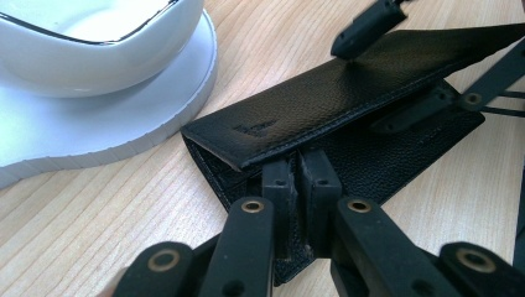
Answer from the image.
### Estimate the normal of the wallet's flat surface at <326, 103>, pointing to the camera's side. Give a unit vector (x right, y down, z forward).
x=-0.24, y=-0.81, z=-0.53

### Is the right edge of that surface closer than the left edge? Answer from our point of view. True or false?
True

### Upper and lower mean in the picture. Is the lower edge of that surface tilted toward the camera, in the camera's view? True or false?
True

